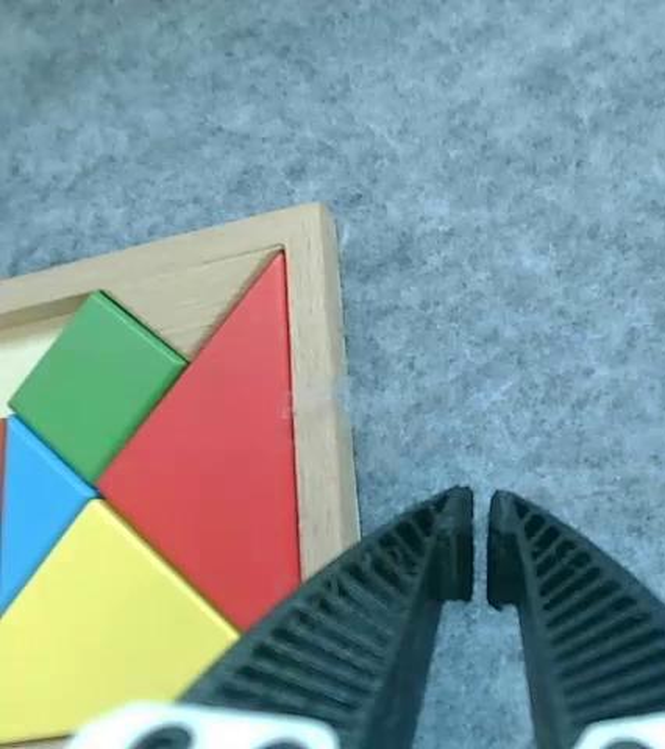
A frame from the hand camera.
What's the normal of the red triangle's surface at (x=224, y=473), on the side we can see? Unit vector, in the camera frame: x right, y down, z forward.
(-0.41, -0.25, -0.88)

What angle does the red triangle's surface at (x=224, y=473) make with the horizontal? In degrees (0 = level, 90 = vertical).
2°.

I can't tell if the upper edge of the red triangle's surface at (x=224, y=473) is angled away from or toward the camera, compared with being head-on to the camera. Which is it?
Away.

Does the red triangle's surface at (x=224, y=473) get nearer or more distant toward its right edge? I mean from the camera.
Nearer.

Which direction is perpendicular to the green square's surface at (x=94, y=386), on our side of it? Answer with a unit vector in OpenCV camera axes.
(-0.43, -0.25, -0.87)

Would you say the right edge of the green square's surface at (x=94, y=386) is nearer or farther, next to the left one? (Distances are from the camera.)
Nearer.

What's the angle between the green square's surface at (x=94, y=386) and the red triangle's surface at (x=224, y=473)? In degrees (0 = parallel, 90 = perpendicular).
1°.

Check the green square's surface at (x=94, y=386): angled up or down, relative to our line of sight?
Up.

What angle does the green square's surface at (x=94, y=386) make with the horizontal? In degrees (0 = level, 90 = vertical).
0°.

